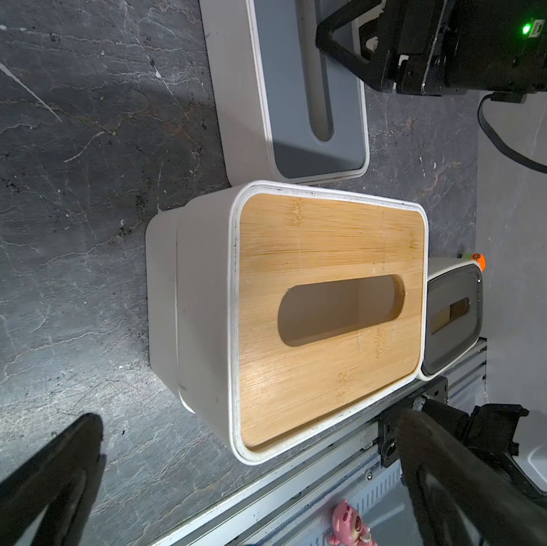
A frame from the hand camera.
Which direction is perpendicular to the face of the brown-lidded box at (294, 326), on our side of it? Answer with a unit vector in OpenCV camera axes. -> x=0.64, y=0.08, z=-0.76
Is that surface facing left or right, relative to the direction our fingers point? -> Right
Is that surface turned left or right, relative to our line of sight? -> Right
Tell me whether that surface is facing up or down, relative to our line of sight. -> Down
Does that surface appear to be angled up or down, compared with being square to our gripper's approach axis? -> Up
